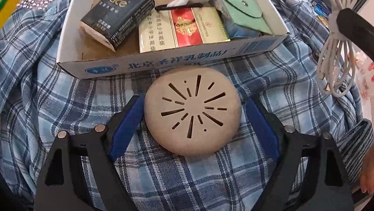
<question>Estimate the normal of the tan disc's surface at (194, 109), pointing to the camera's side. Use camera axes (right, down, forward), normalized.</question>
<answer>x=0.07, y=-0.28, z=-0.96</answer>
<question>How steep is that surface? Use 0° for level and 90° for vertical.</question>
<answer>5 deg</answer>
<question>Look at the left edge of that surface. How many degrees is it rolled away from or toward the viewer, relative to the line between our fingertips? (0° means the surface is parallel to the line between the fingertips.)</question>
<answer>toward by 5 deg</answer>
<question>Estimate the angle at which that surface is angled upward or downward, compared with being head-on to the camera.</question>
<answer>up by 15 deg</answer>
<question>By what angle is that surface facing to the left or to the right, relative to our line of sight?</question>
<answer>right by 7 deg</answer>
